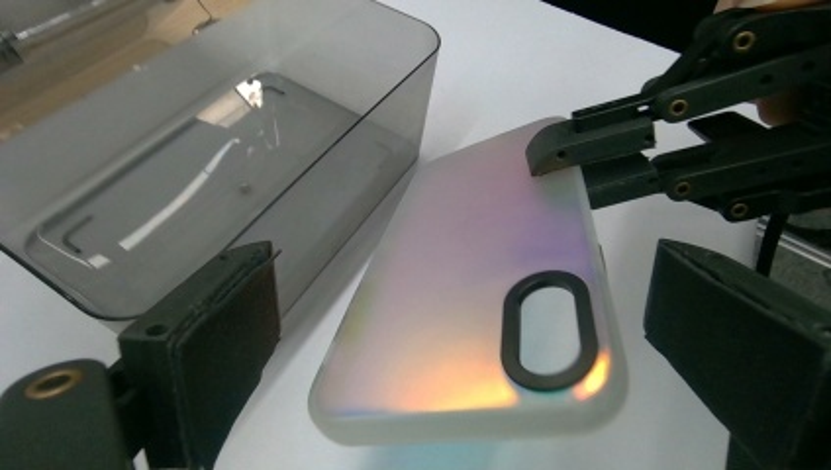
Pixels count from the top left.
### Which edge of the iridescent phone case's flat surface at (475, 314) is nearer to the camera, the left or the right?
right

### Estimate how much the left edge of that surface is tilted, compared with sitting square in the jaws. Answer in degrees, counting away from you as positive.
26

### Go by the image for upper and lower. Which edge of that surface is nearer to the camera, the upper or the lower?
lower

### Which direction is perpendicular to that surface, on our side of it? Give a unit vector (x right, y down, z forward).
(-0.44, -0.78, -0.44)

